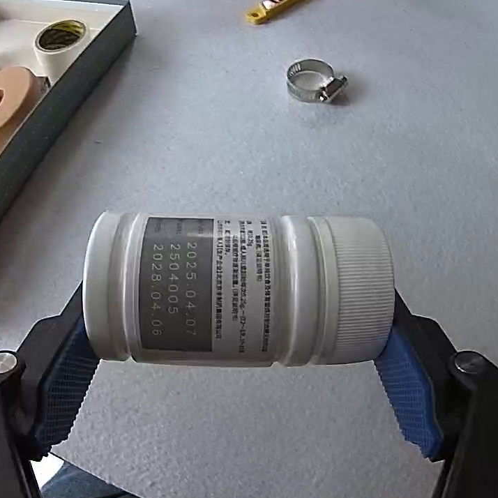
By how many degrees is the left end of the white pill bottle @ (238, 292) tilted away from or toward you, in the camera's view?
4 deg toward me.
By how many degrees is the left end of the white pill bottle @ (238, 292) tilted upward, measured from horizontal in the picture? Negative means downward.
1
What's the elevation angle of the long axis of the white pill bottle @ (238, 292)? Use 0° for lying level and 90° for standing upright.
5 deg.
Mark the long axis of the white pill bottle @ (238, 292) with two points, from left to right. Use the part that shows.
(83, 284) and (394, 289)
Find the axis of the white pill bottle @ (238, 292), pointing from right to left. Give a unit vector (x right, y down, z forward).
x=-1.00, y=-0.02, z=-0.08
